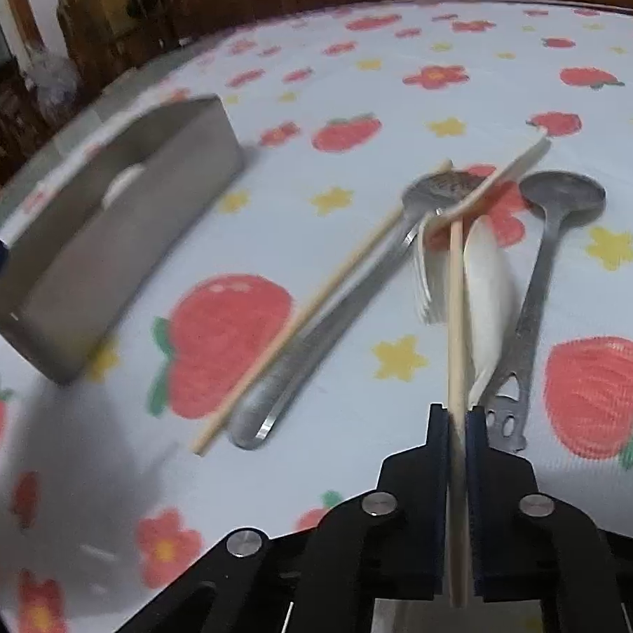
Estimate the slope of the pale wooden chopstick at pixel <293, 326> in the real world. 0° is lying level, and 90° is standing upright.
0°
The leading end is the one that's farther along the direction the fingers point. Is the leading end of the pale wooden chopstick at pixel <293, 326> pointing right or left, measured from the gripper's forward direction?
right
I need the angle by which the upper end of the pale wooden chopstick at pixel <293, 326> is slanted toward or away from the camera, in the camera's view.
16° away from the camera
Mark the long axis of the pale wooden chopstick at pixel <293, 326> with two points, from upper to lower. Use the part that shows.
<405, 207> and <191, 451>
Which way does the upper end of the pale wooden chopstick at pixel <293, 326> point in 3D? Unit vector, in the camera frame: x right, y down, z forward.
x=0.64, y=-0.71, z=0.29
